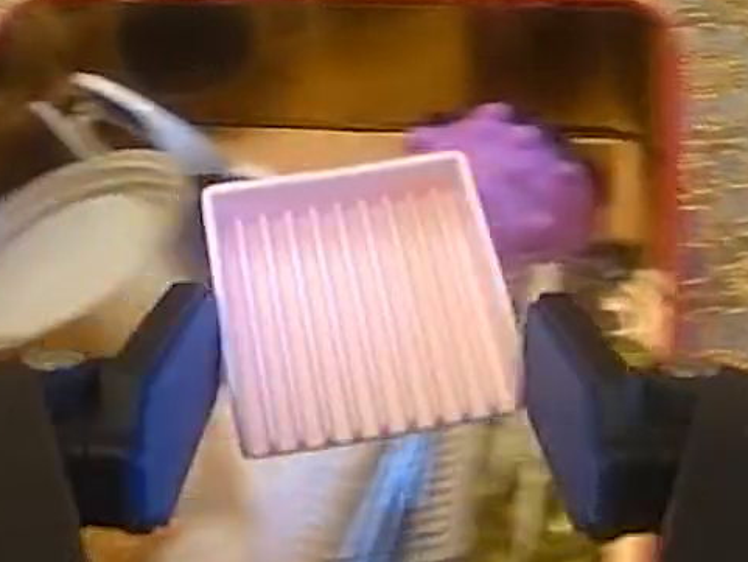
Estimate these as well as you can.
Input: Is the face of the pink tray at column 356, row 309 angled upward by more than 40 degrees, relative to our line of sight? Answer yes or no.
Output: No.
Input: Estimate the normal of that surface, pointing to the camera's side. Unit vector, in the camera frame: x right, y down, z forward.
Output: x=-0.02, y=-0.46, z=-0.89
